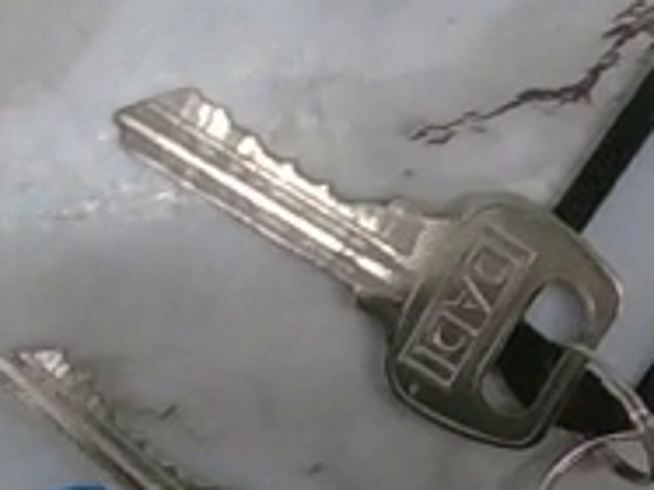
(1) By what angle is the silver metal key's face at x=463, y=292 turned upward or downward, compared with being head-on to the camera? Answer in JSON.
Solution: {"direction": "down", "degrees": 6}
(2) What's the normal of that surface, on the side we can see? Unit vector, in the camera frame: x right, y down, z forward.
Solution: (-0.12, 0.07, -0.99)
